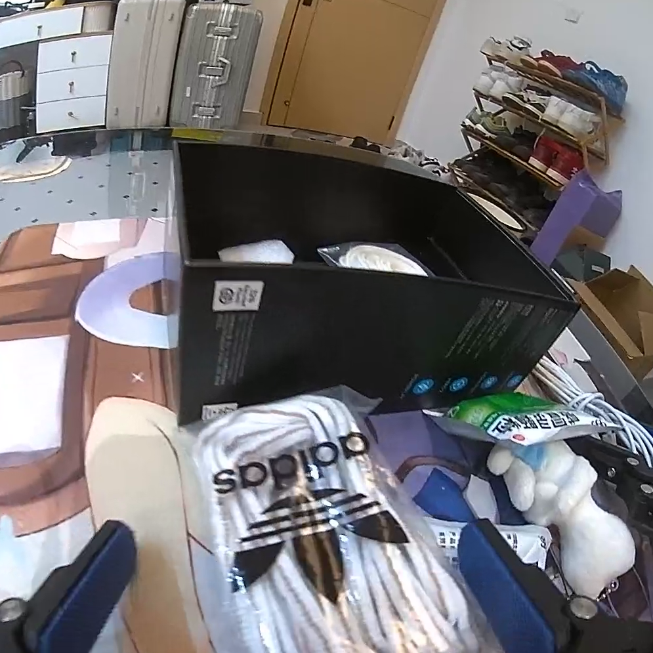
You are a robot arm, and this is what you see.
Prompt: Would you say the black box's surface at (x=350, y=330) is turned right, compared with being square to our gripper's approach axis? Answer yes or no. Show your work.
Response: Normal (right, down, forward): [0.30, 0.67, -0.68]
Fingers: [-0.08, -0.07, 1.00]
Result: Yes

